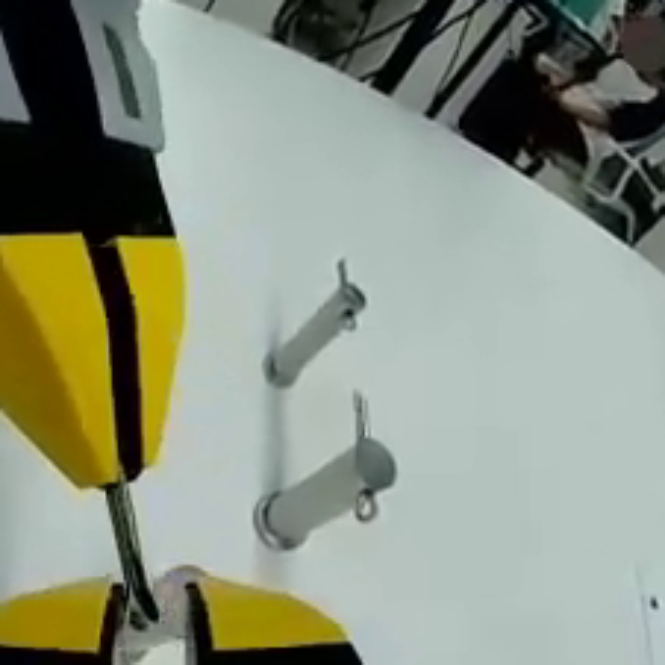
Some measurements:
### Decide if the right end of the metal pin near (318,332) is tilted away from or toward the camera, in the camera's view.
Toward.

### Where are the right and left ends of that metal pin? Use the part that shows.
(366,283) and (269,380)

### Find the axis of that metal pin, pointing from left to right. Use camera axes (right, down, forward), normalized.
x=0.57, y=-0.55, z=-0.61

